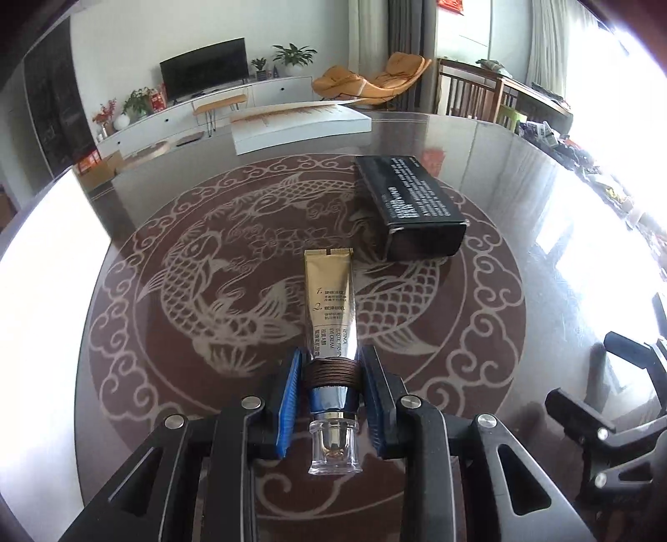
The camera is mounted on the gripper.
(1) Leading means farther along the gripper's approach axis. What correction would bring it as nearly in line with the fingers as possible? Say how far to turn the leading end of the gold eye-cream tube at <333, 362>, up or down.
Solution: turn it 41° down
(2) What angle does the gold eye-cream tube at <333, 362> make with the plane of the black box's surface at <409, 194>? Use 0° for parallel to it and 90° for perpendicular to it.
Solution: 3°
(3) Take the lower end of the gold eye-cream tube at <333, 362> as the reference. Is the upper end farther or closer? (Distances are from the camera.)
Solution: farther
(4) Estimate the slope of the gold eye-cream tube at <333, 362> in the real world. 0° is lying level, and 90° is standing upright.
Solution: 4°
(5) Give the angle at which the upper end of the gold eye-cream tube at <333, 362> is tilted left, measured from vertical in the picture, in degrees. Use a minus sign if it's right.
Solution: 1
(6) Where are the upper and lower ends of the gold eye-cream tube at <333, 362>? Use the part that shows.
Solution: <330, 248> and <335, 474>
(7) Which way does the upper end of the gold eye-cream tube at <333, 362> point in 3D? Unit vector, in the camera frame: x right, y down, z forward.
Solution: x=-0.03, y=-0.79, z=0.61
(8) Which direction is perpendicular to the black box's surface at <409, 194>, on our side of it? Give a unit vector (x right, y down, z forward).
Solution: x=-0.01, y=-0.65, z=-0.76
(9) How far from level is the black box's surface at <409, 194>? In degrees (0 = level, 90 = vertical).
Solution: 1°
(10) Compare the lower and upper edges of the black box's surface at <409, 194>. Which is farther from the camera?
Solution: the upper edge
